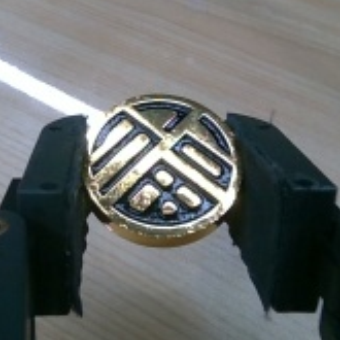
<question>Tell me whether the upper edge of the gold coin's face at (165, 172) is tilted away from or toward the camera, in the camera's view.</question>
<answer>away</answer>
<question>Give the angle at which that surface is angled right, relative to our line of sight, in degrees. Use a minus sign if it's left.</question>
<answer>0</answer>
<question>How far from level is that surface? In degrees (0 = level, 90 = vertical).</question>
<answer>6 degrees</answer>
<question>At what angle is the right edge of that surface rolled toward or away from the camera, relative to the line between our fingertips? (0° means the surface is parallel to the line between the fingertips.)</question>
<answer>toward by 6 degrees</answer>
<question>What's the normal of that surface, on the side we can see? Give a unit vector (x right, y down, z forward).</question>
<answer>[0.01, -0.41, -0.91]</answer>
